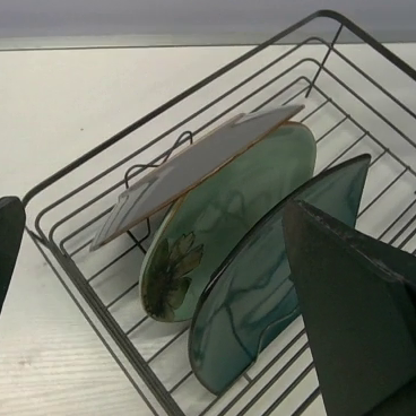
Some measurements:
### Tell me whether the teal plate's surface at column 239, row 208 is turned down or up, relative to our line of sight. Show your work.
Normal (right, down, forward): [0.62, 0.54, -0.58]
Result: down

